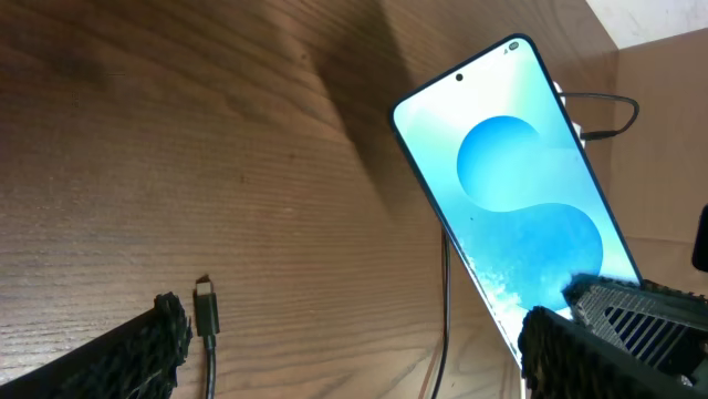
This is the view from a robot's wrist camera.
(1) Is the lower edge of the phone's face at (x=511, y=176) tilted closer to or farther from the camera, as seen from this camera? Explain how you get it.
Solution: Normal (right, down, forward): x=-0.06, y=0.22, z=-0.97
Result: Farther.
